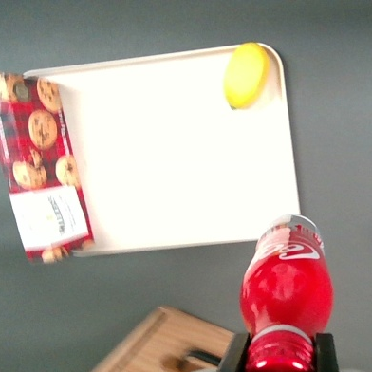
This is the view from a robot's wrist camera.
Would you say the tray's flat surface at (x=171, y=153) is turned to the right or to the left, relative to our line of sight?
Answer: to the left
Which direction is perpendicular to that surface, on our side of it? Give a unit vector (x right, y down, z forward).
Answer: [-0.33, 0.14, -0.93]
